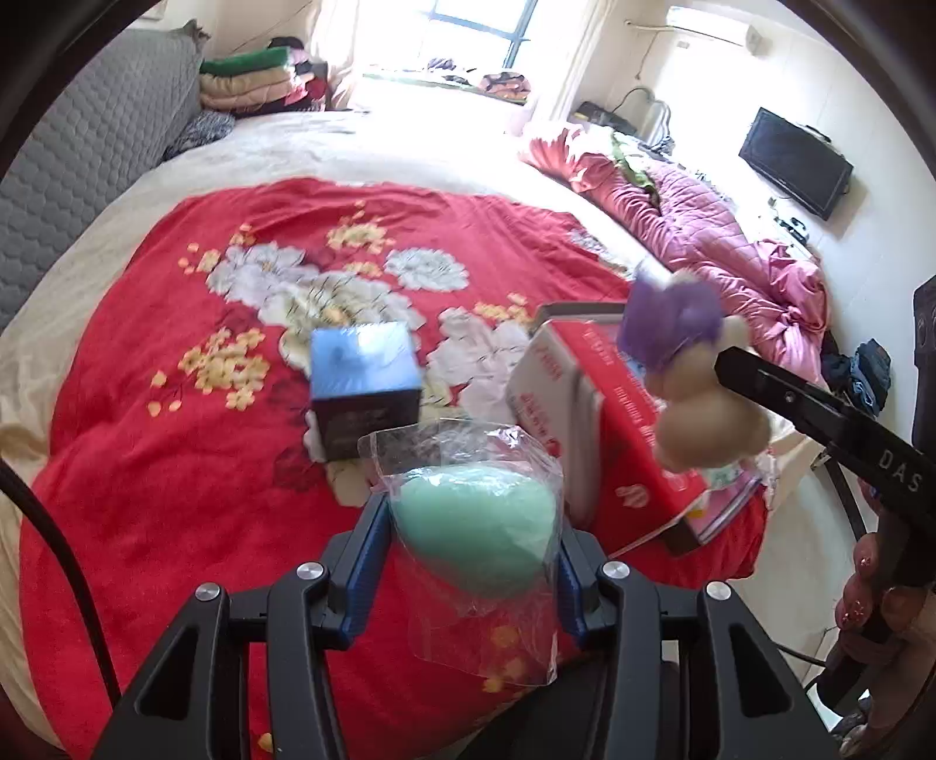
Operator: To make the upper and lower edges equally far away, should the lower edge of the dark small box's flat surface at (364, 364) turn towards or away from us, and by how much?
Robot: turn it 46 degrees away from us
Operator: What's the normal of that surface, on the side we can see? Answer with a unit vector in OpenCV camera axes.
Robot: x=0.18, y=-0.69, z=-0.70
